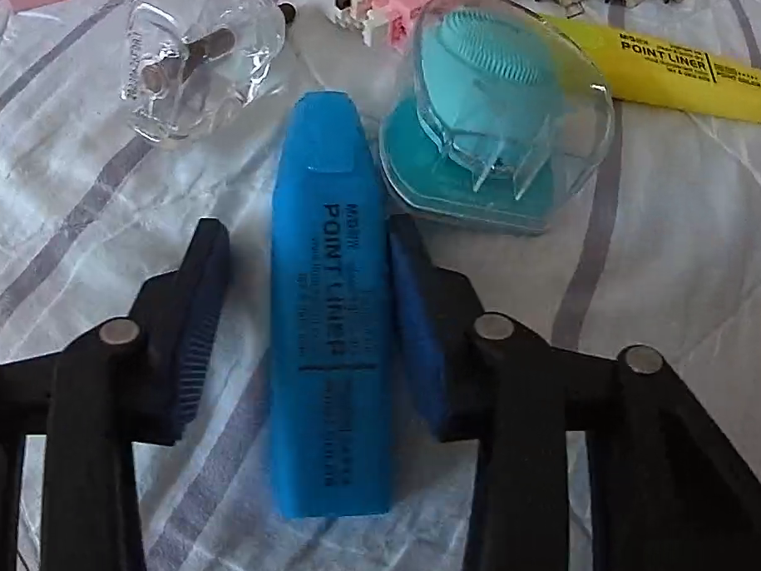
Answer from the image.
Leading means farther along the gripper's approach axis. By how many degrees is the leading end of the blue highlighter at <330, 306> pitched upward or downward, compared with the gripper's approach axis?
up by 40 degrees
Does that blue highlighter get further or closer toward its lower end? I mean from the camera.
closer
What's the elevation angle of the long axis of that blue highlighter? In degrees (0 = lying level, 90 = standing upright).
8 degrees
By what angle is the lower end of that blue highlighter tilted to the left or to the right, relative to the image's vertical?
0 degrees
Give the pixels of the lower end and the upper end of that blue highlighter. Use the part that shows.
<329, 517> and <326, 91>
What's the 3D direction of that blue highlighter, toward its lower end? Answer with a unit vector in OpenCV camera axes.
x=0.05, y=0.97, z=-0.23
